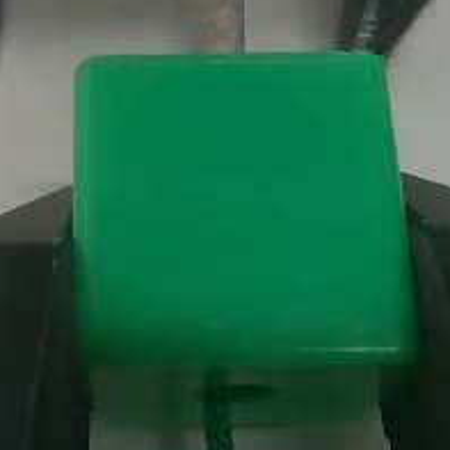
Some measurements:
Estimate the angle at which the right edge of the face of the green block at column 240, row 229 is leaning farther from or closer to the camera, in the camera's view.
4 degrees farther from the camera
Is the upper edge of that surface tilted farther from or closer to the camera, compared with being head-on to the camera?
farther from the camera
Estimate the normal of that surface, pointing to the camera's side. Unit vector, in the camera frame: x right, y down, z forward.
[0.04, -0.28, -0.96]
